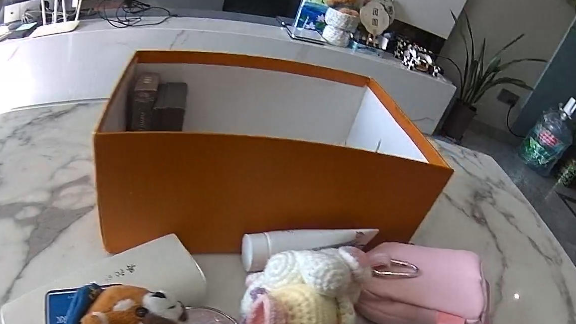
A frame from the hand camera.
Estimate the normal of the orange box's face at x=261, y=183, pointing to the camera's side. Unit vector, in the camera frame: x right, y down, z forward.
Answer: [0.19, 0.54, -0.82]
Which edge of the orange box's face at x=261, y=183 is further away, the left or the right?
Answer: Right.
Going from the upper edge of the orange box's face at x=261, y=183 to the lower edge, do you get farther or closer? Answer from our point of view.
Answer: Farther.
